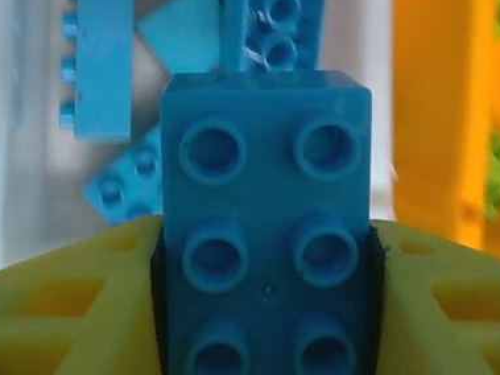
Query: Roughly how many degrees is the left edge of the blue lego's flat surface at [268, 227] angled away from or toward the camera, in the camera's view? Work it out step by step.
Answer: Normal (right, down, forward): (0.06, 0.29, -0.95)
Result: 6° toward.
